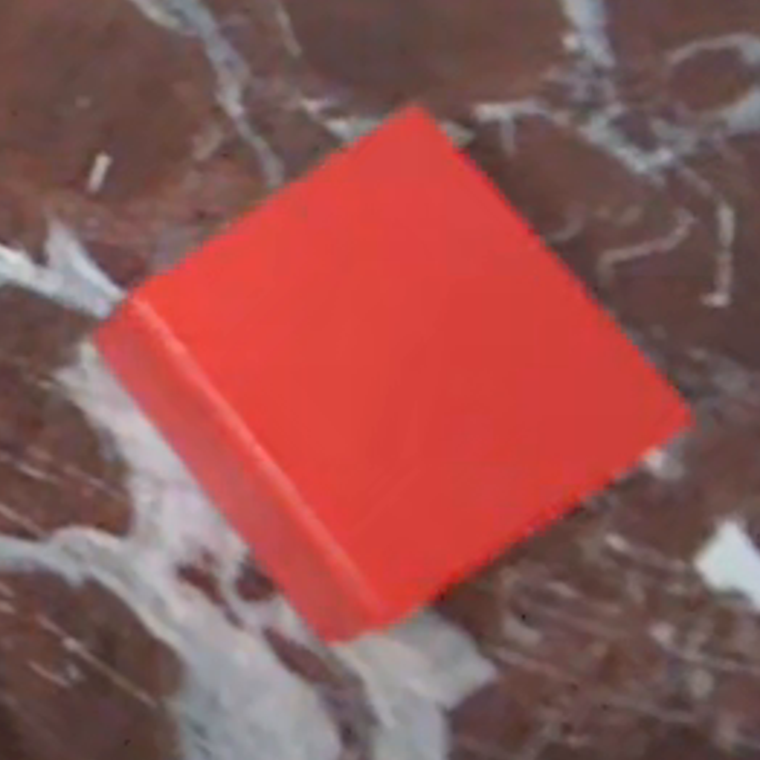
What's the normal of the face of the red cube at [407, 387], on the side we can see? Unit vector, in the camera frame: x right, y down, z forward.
[0.29, -0.24, -0.93]
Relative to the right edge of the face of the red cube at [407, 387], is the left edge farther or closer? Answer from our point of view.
closer
